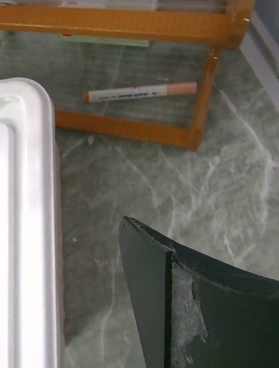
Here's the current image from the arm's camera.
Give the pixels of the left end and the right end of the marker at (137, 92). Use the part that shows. (83, 97) and (196, 87)
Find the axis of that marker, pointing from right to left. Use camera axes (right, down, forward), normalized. [-1.00, 0.02, -0.02]
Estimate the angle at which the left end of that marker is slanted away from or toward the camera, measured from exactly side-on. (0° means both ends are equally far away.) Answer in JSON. {"direction": "toward", "degrees": 1}
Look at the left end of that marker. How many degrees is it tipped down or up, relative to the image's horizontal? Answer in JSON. {"direction": "down", "degrees": 5}
